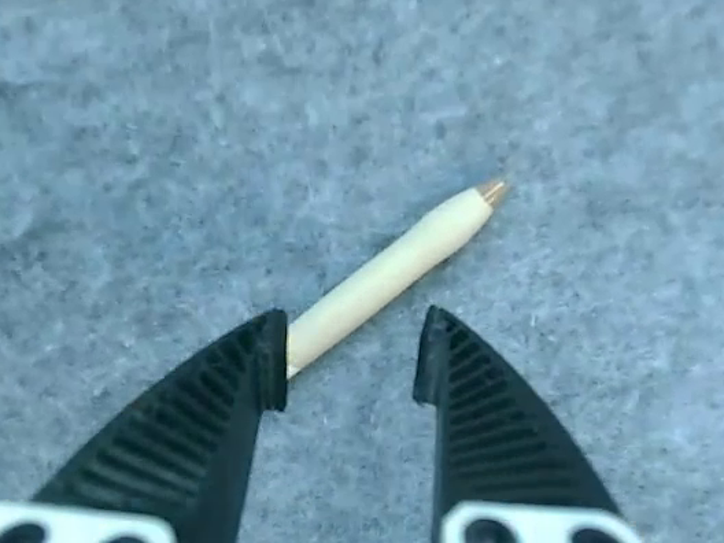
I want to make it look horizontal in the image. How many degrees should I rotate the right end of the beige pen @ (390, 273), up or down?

Turn it down by 39°.

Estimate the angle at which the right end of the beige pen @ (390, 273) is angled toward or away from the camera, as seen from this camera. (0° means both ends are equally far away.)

Toward by 16°.

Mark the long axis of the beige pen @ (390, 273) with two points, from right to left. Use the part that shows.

(503, 182) and (277, 363)

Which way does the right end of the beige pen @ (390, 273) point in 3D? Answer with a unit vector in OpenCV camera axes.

(0.74, -0.61, -0.29)

